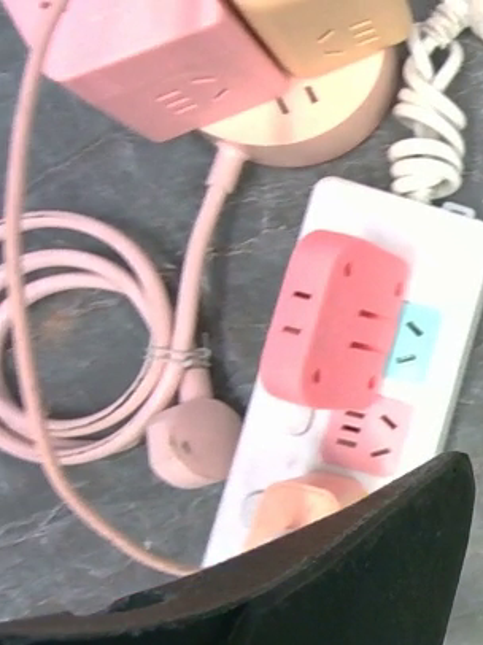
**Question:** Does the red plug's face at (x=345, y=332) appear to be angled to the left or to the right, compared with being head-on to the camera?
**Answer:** right

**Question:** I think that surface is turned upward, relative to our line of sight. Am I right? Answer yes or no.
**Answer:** no

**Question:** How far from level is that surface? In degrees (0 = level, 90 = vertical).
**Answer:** 73°

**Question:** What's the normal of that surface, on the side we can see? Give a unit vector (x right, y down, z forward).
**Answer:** [0.75, 0.22, -0.62]

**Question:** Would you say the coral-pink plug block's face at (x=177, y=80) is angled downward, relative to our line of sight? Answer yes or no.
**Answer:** yes

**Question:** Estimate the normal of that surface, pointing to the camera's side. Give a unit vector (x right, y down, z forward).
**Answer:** [0.39, 0.88, -0.25]

